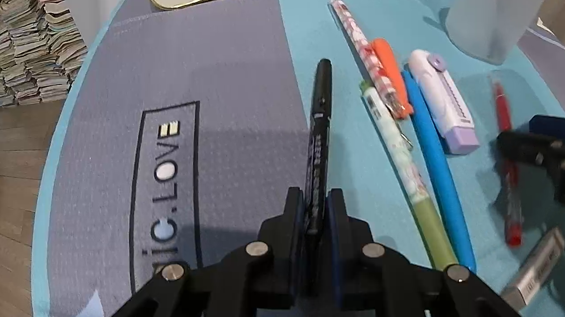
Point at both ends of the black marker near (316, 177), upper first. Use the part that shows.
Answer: (322, 58) and (310, 294)
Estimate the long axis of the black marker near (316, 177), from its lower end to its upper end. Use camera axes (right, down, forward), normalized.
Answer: x=0.11, y=-0.90, z=0.41
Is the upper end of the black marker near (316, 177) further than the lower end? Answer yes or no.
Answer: yes
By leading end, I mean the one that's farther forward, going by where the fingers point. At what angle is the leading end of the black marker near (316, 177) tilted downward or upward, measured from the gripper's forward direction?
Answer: upward by 43°
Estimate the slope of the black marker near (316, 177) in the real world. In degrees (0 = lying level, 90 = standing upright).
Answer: 3°
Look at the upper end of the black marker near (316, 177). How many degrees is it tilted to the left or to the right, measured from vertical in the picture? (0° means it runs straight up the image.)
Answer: to the right by 3°
